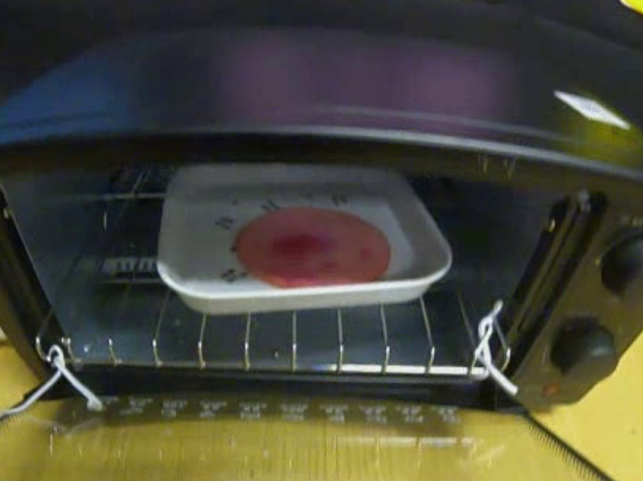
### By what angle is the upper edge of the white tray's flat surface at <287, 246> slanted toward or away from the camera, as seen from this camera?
away from the camera by 54 degrees

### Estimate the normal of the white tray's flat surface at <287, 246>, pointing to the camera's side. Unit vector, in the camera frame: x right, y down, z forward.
x=0.07, y=-0.81, z=-0.58

